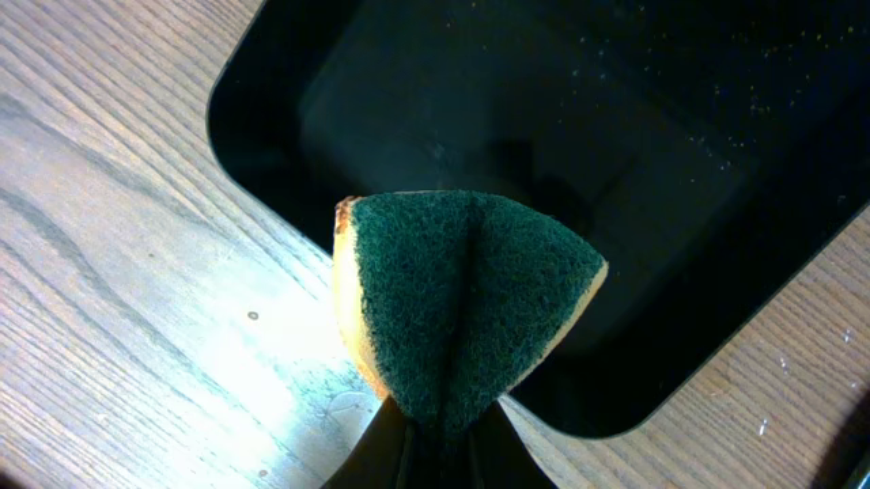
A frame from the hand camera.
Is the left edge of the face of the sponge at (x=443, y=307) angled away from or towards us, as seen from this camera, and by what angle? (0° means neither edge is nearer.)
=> 3° towards.
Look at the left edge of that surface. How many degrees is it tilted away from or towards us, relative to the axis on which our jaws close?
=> 2° towards.
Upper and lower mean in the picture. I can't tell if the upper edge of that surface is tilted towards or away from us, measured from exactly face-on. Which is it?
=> Away.
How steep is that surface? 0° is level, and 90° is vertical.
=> 39°.
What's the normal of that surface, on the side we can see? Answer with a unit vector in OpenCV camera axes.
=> x=0.04, y=-0.45, z=-0.89
